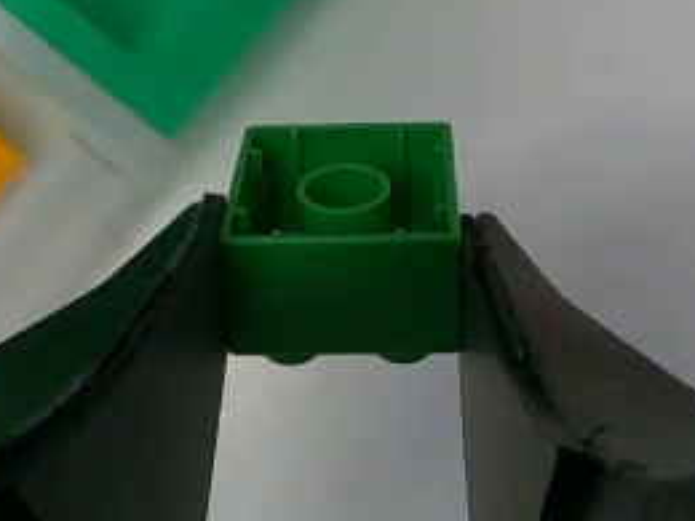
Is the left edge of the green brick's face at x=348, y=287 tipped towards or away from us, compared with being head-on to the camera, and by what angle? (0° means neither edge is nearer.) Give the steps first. Normal (right, down, forward): (-0.04, 0.56, -0.83)
Result: away from us by 3°
